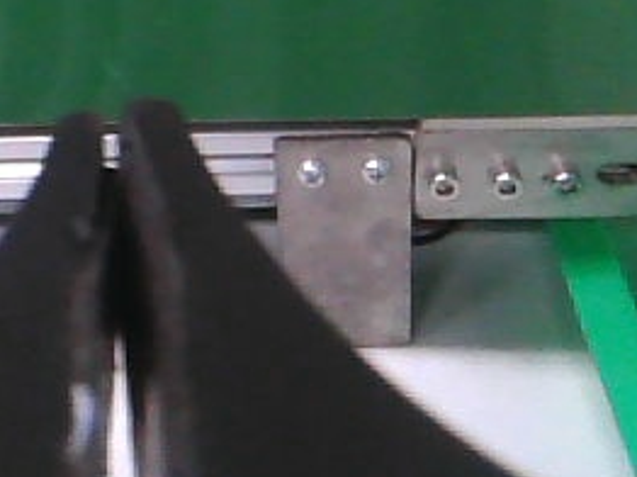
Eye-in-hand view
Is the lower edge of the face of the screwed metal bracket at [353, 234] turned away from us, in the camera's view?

yes

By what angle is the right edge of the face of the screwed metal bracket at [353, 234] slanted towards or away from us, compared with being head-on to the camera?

7 degrees away from us

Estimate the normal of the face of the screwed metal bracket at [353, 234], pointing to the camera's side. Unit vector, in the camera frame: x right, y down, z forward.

x=0.07, y=0.69, z=-0.72

